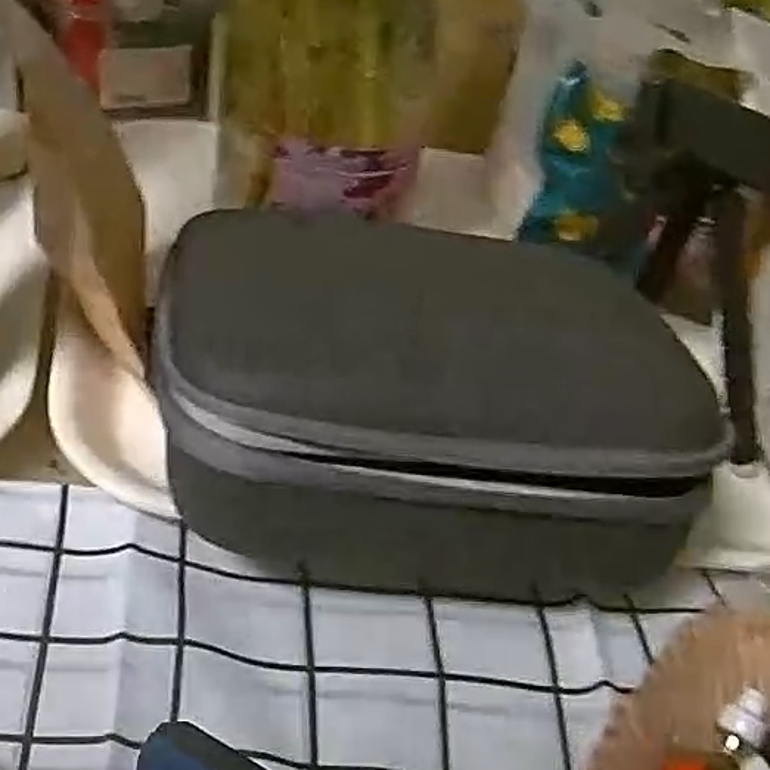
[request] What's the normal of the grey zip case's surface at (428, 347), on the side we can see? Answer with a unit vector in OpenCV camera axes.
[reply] (0.17, -0.81, -0.56)
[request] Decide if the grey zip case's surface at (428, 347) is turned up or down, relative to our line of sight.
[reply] Up.
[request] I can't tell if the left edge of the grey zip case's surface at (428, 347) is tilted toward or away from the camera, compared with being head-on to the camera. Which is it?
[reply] Toward the camera.
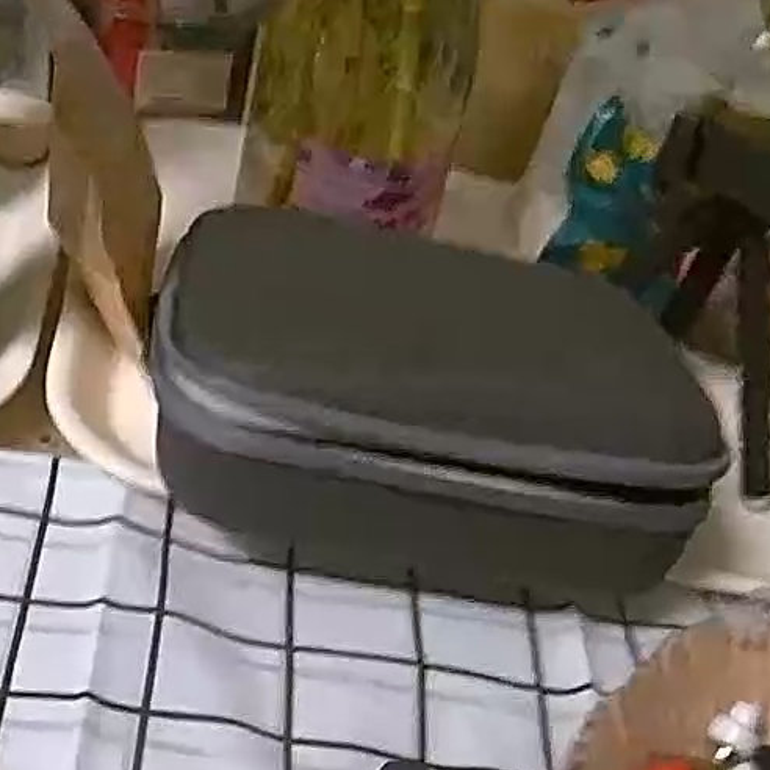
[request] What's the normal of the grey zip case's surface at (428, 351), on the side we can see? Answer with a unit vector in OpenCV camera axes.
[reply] (0.21, -0.82, -0.53)
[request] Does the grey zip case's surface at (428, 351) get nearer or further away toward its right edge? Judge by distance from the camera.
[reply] Further away.
